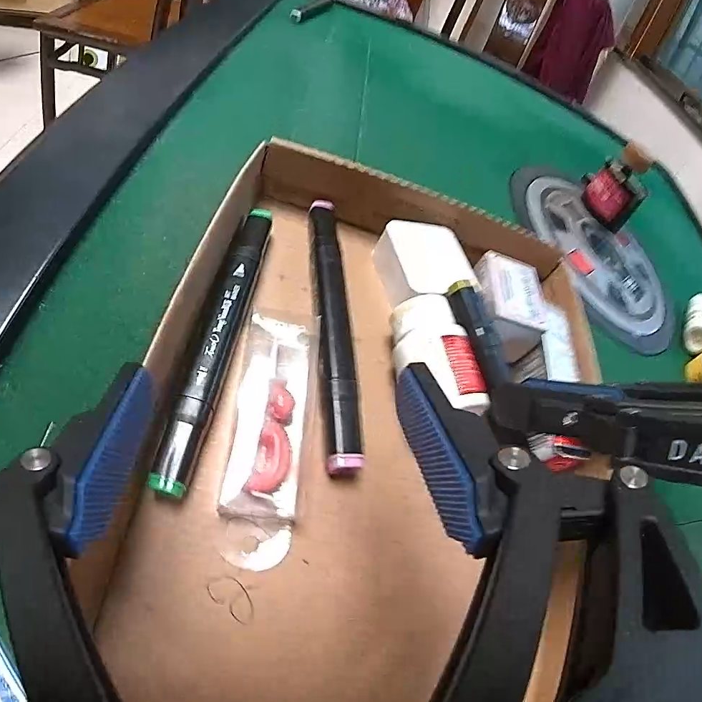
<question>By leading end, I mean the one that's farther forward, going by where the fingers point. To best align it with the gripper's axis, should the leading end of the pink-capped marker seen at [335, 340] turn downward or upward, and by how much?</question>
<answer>Turn it down by 33°.</answer>
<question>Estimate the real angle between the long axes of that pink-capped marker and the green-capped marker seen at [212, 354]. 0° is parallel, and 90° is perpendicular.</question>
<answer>13°.</answer>
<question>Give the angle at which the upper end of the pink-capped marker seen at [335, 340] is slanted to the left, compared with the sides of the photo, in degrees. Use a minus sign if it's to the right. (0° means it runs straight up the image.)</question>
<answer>6</answer>
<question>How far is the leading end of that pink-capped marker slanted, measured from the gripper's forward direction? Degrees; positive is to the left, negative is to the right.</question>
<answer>1</answer>
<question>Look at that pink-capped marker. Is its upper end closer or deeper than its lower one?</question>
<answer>Deeper.</answer>
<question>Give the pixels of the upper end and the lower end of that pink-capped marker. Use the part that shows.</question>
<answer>[318, 200] and [348, 479]</answer>
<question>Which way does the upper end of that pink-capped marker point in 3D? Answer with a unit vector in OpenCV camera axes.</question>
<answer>x=-0.11, y=-0.87, z=0.47</answer>
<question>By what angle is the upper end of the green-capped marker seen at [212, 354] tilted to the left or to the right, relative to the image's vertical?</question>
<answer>Right by 18°.</answer>
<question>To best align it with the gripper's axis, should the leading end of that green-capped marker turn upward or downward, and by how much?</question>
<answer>Turn it down by 32°.</answer>
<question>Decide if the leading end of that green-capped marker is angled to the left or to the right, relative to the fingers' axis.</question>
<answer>Right.</answer>
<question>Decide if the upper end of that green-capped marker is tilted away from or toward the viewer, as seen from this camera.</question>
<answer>Away.</answer>
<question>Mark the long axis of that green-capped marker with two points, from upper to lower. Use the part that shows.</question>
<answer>[262, 209] and [166, 498]</answer>
